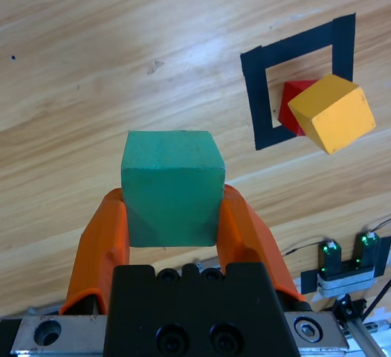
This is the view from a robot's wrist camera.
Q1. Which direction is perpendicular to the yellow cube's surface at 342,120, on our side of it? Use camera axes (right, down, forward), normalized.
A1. x=0.18, y=0.53, z=-0.83

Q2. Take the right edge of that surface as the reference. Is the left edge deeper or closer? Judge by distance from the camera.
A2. closer

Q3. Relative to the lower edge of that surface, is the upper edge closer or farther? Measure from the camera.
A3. closer

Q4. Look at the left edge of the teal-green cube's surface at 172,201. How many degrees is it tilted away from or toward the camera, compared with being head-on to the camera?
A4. 2 deg toward

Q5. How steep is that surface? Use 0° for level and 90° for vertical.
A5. 7 deg

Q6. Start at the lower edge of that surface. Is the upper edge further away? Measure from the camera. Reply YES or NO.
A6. NO

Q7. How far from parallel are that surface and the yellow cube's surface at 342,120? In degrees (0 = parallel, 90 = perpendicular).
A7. 6 deg

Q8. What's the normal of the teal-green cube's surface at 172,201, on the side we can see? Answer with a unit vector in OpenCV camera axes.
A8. x=0.10, y=0.47, z=-0.88

